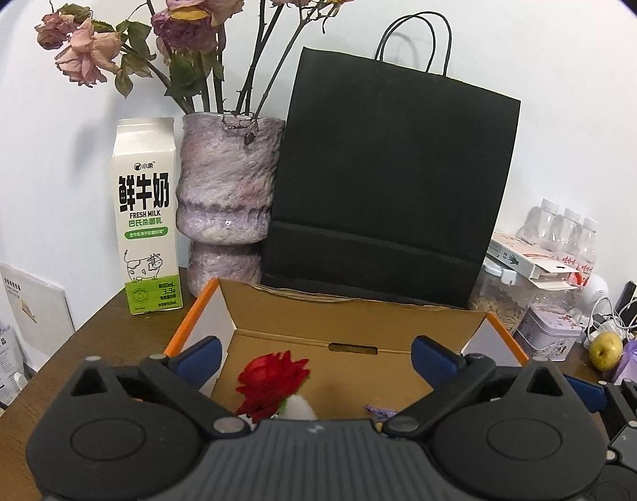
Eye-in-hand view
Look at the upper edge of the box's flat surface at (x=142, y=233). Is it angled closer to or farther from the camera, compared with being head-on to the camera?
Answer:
closer
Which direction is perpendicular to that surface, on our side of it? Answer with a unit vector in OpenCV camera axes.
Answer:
x=0.51, y=0.38, z=-0.77
